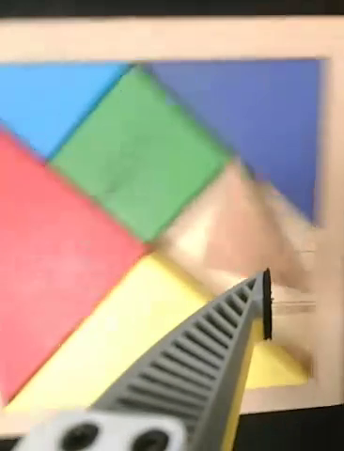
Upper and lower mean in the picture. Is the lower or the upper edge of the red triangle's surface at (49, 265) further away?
Lower

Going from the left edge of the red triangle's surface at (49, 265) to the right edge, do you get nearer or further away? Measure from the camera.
Nearer

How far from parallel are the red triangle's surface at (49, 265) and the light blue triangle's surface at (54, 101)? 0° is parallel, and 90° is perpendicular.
1 degree

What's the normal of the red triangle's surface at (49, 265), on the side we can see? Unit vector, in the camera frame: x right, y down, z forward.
[-0.20, 0.26, -0.94]

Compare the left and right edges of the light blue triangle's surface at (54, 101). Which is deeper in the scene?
Left

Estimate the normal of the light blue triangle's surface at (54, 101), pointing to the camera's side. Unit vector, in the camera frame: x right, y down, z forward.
[-0.20, 0.29, -0.94]

